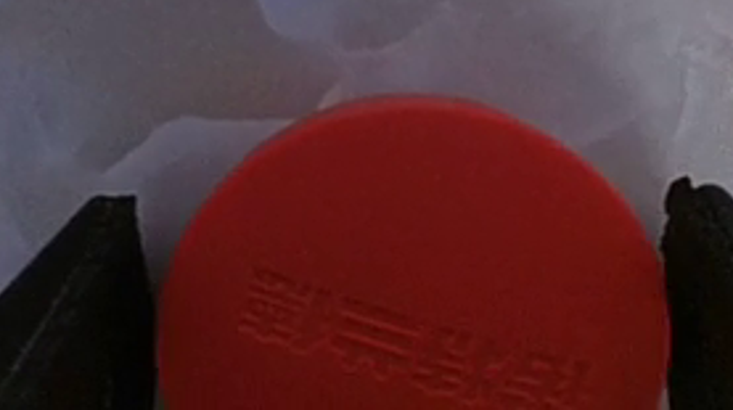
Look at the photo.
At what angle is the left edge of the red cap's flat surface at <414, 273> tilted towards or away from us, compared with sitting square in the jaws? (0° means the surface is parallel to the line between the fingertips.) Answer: away by 2°
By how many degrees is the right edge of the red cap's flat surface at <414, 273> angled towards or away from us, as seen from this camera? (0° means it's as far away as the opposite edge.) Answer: towards by 1°
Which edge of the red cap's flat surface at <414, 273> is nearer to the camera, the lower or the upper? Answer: upper
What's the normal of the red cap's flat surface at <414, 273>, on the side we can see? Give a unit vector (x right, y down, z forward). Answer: x=-0.07, y=0.11, z=-0.99
